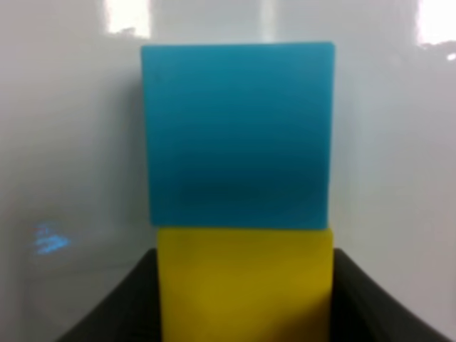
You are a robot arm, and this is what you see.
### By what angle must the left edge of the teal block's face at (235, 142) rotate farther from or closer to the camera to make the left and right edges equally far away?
Turn it closer to the camera by 4°

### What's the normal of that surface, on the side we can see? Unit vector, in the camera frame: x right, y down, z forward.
(-0.08, 0.15, -0.98)

